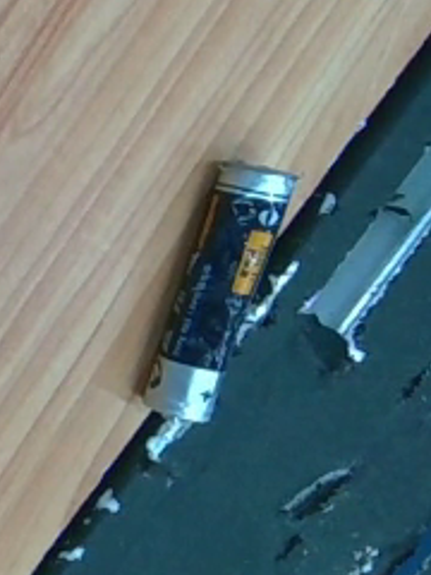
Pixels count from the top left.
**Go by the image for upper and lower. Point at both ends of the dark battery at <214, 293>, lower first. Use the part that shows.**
<170, 415> and <260, 166>

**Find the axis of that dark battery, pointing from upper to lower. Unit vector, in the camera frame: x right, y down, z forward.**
(-0.29, 0.95, 0.09)

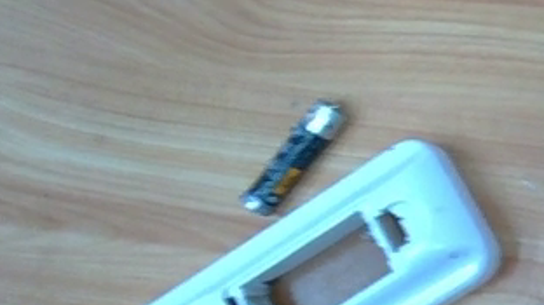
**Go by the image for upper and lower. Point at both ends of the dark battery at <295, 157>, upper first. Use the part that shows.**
<336, 104> and <252, 212>

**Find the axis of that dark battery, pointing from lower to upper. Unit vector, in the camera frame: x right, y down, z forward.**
(0.55, -0.79, -0.27)

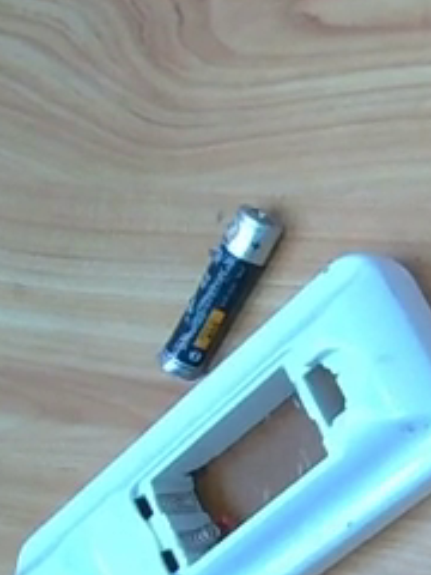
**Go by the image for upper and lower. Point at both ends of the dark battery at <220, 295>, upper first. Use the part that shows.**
<265, 212> and <175, 377>

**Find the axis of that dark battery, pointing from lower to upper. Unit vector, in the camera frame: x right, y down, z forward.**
(0.45, -0.82, -0.35)

